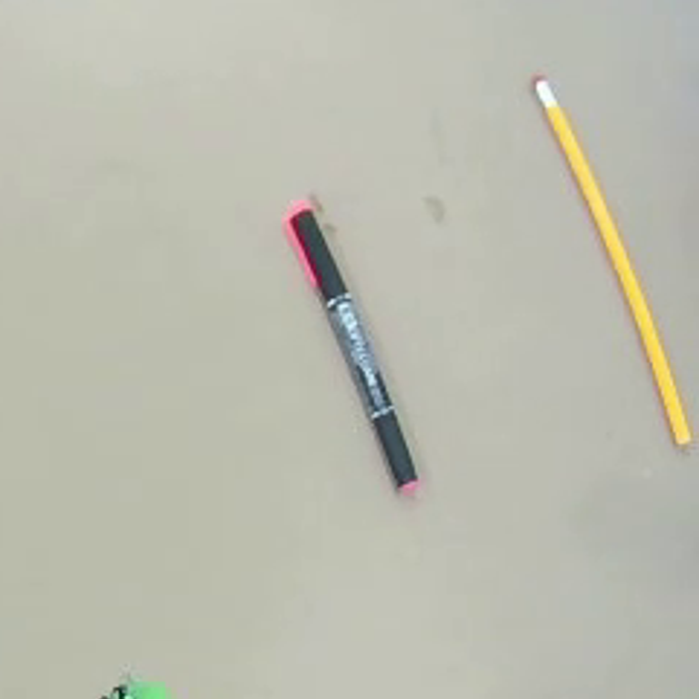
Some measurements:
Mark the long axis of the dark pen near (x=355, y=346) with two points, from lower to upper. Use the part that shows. (x=411, y=492) and (x=292, y=203)
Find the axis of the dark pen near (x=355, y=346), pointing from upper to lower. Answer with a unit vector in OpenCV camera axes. (0.38, 0.89, -0.24)
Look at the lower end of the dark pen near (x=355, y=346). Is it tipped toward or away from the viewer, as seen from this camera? Toward.
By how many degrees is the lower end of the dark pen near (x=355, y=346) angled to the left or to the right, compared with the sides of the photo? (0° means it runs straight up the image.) 22 degrees right.
